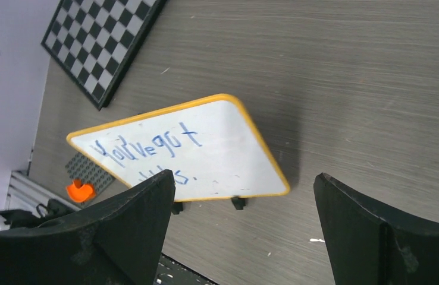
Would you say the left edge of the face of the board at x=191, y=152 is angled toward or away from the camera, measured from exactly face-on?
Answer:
away
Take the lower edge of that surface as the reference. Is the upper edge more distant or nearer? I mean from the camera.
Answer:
nearer
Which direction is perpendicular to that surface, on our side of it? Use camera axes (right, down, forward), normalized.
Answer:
[-0.23, 0.77, -0.59]
